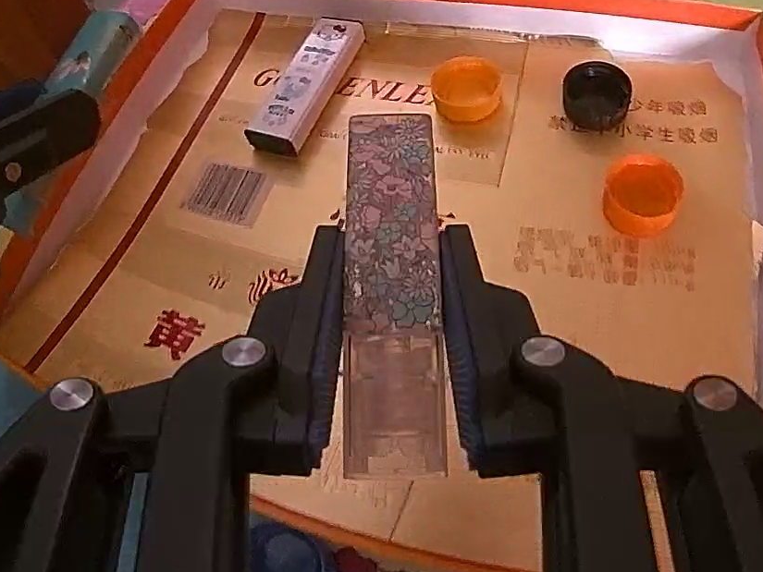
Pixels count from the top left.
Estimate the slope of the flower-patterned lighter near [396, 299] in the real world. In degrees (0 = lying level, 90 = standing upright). 10 degrees
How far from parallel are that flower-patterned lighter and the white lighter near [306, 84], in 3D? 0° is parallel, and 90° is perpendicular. 20 degrees
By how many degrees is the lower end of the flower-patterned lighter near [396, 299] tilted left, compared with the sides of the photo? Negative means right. 0
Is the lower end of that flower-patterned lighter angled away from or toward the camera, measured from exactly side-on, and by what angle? toward the camera by 12 degrees
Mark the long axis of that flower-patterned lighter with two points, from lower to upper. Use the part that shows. [396, 483] and [395, 114]
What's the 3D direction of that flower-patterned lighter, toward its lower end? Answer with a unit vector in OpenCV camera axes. (-0.01, 0.98, -0.21)
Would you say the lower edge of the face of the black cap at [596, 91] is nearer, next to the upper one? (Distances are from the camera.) yes
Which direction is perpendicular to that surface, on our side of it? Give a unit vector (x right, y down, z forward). (-0.25, -0.28, -0.93)
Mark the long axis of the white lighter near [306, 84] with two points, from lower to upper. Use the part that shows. [266, 156] and [347, 14]
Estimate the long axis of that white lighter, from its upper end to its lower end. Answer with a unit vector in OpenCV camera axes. (-0.34, 0.89, -0.30)
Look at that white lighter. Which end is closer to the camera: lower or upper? the lower end
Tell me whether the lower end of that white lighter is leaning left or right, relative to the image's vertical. left
